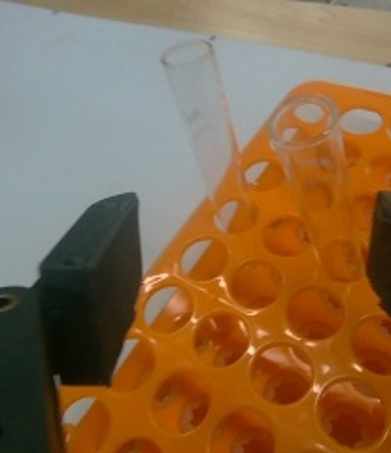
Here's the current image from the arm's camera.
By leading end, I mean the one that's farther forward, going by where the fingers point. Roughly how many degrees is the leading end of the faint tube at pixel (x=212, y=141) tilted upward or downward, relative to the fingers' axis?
down by 57 deg

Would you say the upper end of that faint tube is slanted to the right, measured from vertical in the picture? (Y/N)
N

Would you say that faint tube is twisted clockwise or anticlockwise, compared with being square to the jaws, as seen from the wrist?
anticlockwise

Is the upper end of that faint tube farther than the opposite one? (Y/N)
N

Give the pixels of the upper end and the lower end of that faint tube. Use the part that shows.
(x=181, y=43) and (x=240, y=231)

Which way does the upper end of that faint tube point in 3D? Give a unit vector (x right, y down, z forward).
(-0.27, -0.61, -0.74)

